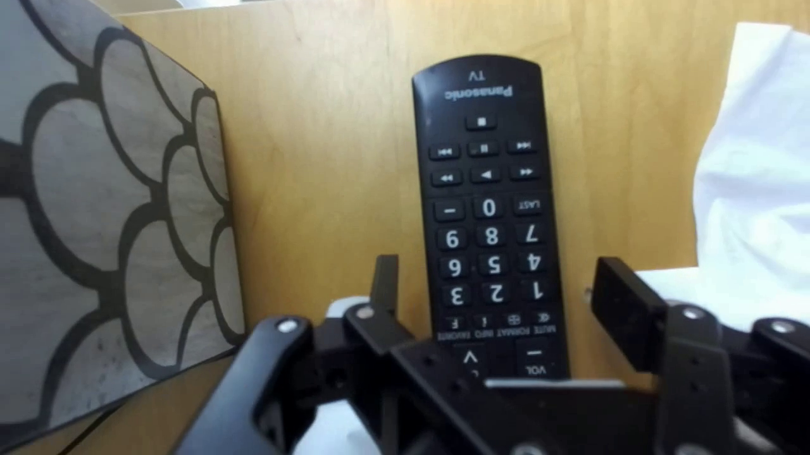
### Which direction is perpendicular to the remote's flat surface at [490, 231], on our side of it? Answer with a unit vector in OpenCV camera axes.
x=-0.04, y=-0.06, z=-1.00

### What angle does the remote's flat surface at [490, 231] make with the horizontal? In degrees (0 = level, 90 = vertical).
1°

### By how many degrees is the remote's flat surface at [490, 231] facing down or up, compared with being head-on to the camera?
Up by 3°

